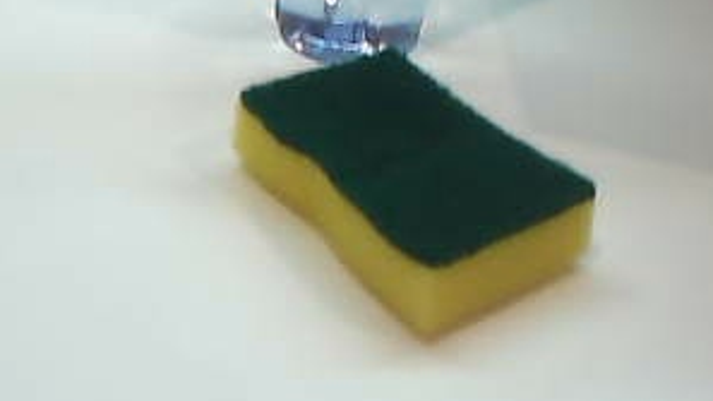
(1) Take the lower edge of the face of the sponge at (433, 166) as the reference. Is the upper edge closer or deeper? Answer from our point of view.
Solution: deeper
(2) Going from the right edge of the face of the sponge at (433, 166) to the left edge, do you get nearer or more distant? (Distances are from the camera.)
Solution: nearer
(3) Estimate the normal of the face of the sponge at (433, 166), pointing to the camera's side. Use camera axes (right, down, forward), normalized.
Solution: x=0.09, y=-0.78, z=-0.62
